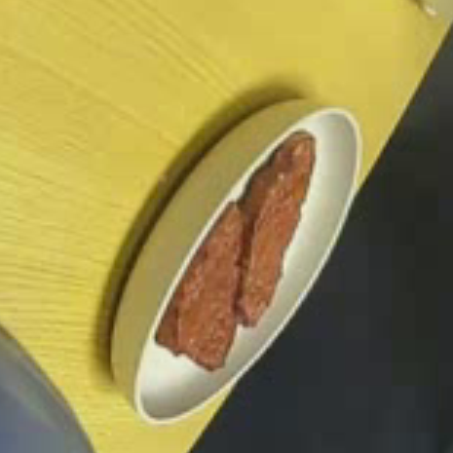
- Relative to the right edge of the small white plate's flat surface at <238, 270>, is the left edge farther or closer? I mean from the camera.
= Closer
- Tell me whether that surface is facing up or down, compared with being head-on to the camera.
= Down
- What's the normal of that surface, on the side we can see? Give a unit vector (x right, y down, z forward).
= (0.84, 0.38, -0.39)
